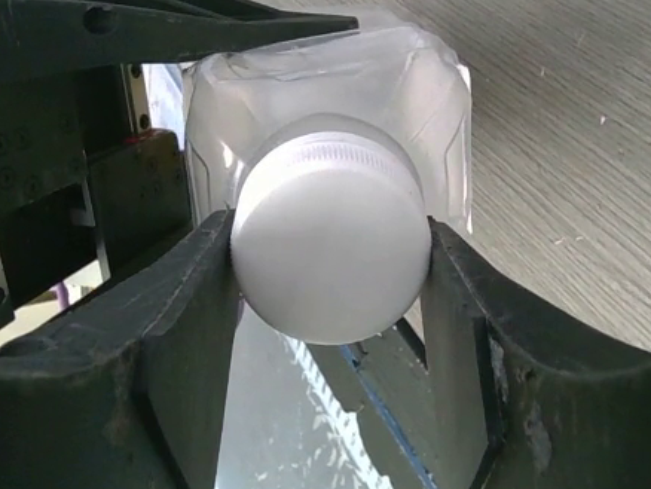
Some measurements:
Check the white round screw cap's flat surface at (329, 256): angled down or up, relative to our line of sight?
Down
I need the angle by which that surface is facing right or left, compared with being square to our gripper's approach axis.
0 deg
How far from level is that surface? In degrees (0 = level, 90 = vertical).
58 deg
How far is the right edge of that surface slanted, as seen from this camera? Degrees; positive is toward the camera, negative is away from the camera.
2
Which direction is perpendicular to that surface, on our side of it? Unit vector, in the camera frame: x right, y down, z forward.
x=-0.03, y=0.34, z=-0.94
